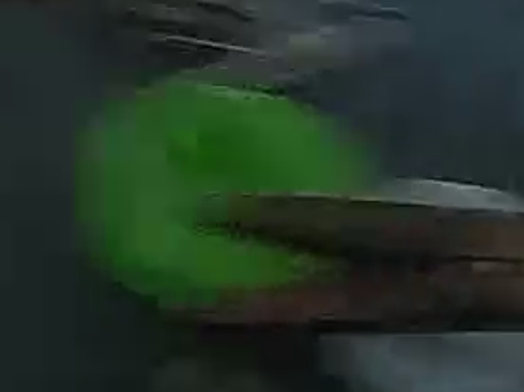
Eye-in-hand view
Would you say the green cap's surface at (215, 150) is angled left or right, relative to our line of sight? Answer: right
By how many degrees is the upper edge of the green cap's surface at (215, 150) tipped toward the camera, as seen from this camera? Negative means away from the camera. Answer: -36
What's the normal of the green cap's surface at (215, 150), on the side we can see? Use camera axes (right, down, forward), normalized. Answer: (0.21, -0.54, -0.81)
